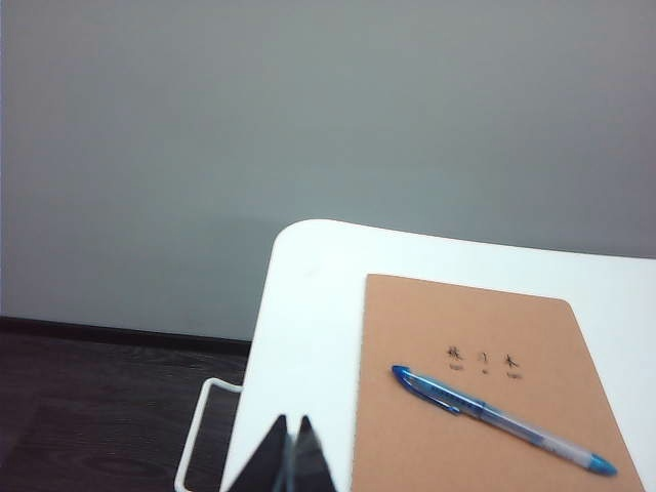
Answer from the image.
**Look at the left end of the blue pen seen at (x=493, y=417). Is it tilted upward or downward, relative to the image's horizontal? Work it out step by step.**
Ends: left (x=390, y=371); right (x=617, y=471)
Result: Up

